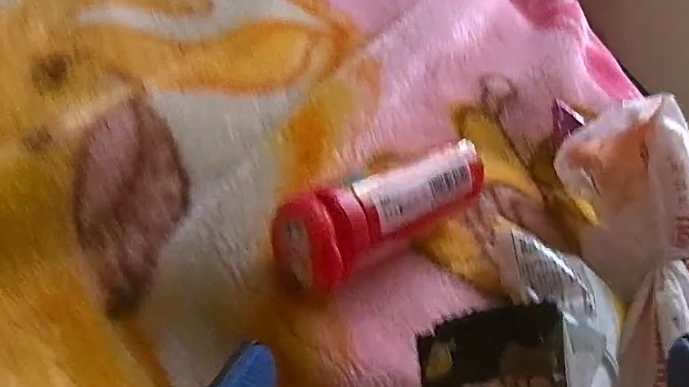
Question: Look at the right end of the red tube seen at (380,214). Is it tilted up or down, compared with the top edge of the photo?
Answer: up

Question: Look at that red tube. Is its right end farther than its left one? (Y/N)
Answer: Y

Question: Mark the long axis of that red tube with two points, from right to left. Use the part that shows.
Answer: (483,164) and (277,266)

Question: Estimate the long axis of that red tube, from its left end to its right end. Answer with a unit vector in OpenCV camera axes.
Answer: [0.71, -0.30, 0.64]

